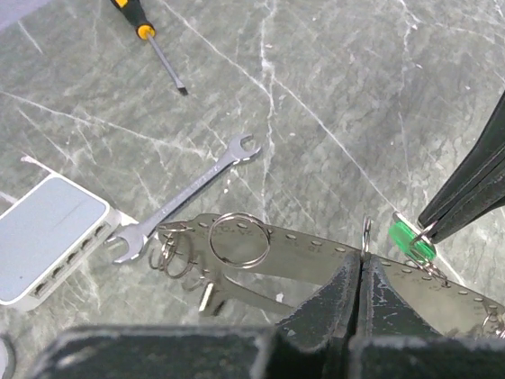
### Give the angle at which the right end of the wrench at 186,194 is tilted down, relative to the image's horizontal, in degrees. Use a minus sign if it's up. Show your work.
Ends: right 254,138; left 109,258
Result: -40

